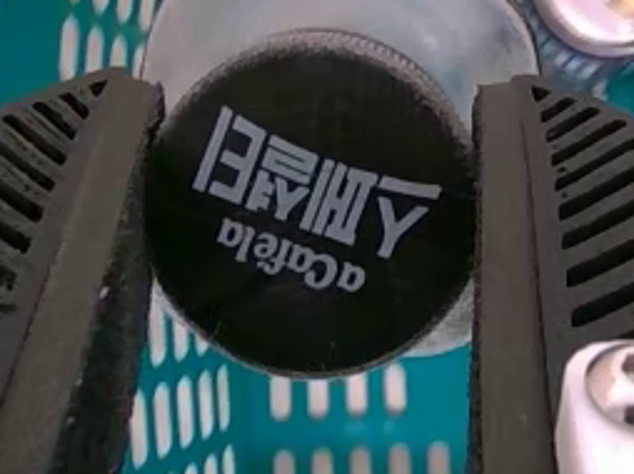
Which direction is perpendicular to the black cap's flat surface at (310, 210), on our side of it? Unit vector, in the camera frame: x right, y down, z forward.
x=-0.06, y=0.26, z=-0.96
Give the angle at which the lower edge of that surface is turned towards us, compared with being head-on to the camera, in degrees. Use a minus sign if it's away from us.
-14
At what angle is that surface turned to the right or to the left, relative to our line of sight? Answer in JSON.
{"direction": "left", "degrees": 4}
